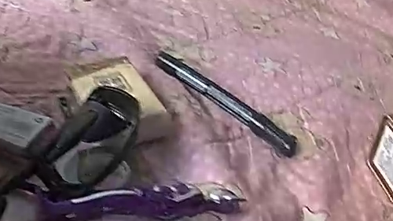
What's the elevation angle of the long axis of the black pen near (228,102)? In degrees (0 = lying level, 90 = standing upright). 3 degrees
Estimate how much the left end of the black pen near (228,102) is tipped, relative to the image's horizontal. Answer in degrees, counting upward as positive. 34
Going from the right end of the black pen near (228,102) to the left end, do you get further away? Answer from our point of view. Yep
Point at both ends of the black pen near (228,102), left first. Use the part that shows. (156,57) and (296,152)
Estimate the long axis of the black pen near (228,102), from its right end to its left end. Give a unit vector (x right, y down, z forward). (-0.77, -0.48, 0.42)
